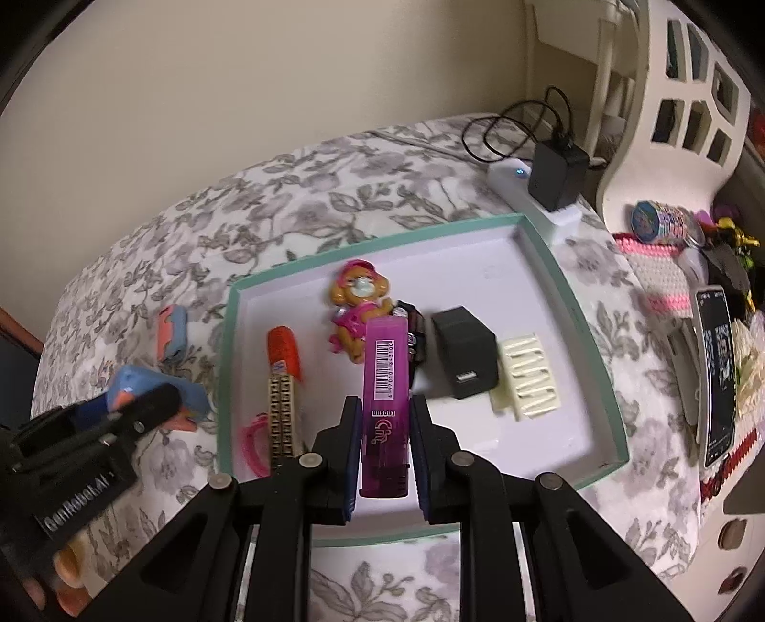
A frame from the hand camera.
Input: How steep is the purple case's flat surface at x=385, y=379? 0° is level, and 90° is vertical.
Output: 5°
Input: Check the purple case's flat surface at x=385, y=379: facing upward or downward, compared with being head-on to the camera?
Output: up
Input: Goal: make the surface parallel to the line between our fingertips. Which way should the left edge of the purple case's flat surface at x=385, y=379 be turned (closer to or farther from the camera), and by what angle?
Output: turn it closer to the camera by 6°
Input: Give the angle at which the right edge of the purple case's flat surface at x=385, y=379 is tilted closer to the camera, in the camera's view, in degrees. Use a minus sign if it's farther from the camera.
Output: 5
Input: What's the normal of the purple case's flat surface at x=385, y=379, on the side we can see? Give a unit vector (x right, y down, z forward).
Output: (-0.09, -0.46, -0.88)
